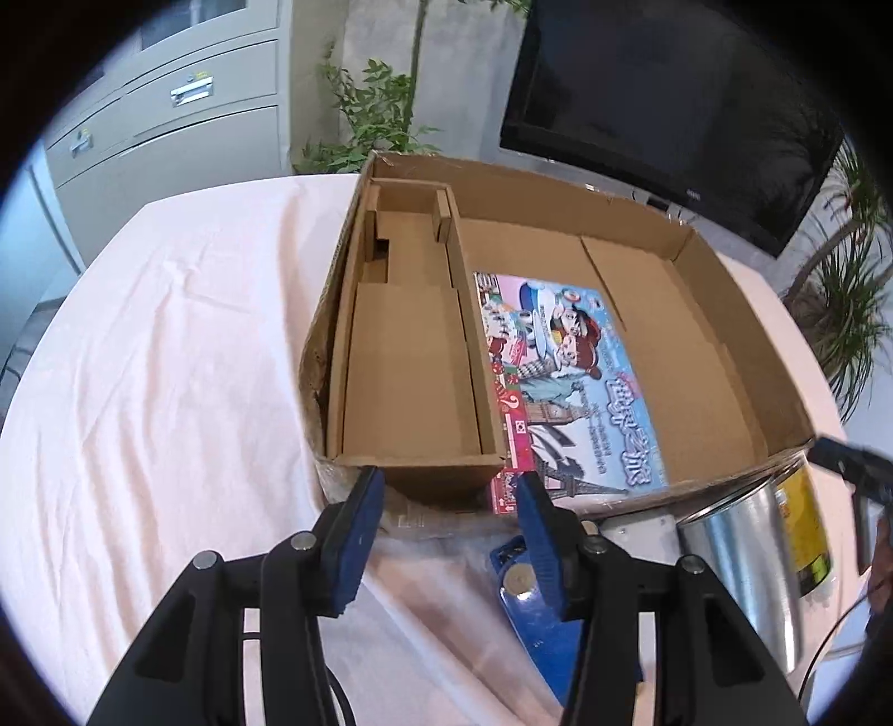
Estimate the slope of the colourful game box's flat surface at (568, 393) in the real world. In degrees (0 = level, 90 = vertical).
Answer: 3°.
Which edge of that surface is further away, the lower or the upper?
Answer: Upper.
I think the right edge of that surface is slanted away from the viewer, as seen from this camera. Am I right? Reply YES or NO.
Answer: YES
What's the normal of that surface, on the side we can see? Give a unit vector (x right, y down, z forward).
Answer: (0.18, -0.57, -0.80)
